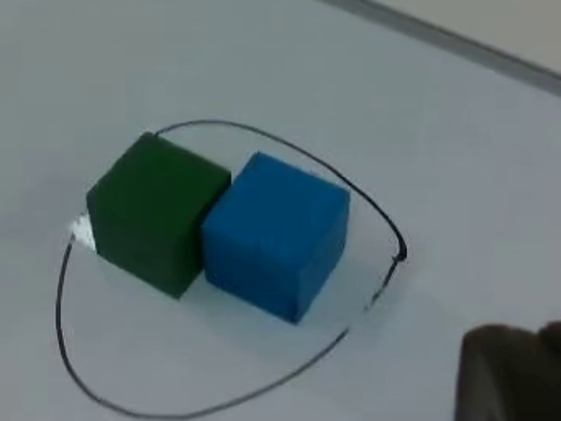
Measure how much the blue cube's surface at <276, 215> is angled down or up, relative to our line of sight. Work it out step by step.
Normal (right, down, forward): x=0.05, y=-0.59, z=-0.81
Result: up by 36°
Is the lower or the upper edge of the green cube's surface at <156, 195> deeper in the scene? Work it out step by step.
Normal (right, down, forward): x=-0.01, y=-0.58, z=-0.81
Result: the upper edge
